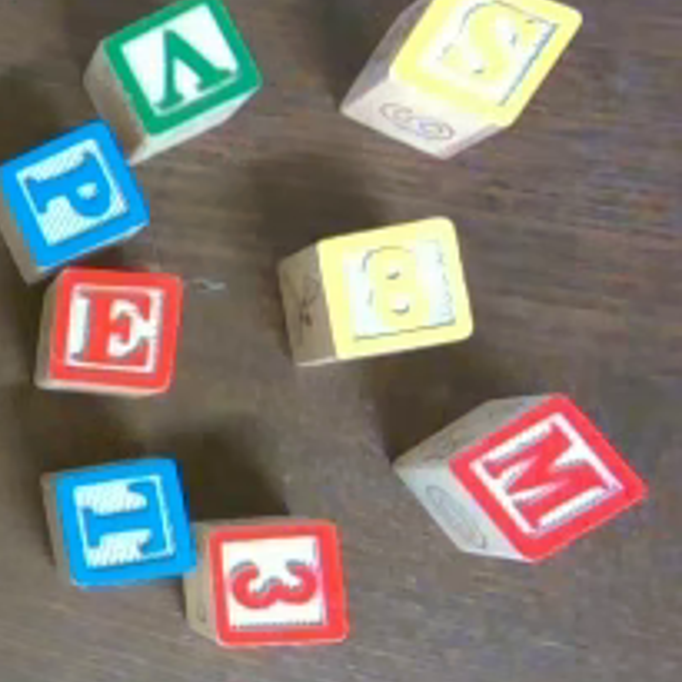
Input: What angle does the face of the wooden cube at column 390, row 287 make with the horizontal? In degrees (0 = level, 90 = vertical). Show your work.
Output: Normal (right, down, forward): x=0.32, y=-0.01, z=-0.95
Up: x=0.33, y=-0.08, z=-0.94
Result: 4 deg
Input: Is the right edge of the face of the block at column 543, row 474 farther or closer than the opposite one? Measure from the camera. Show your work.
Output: Normal (right, down, forward): x=0.32, y=-0.10, z=-0.94
Result: farther
